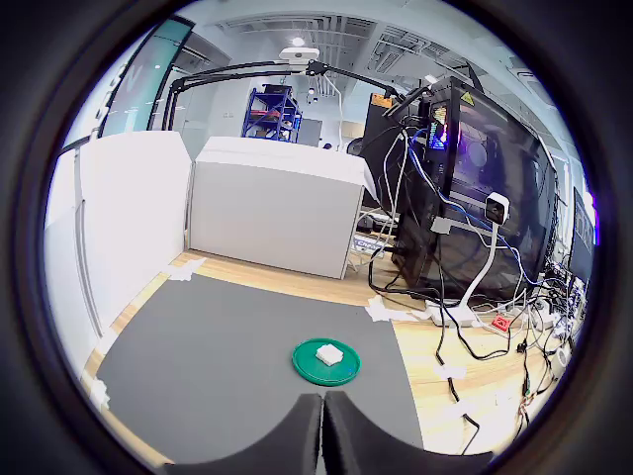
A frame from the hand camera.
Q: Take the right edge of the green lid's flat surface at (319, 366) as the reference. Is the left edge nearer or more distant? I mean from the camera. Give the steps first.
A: Normal (right, down, forward): [0.17, -0.93, -0.32]
Result: Nearer
